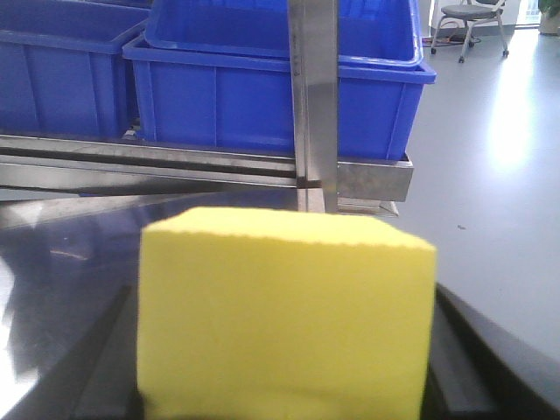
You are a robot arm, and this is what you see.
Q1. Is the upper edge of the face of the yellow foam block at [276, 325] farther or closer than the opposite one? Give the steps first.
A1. Normal (right, down, forward): [-0.03, 0.23, -0.97]
Result: closer

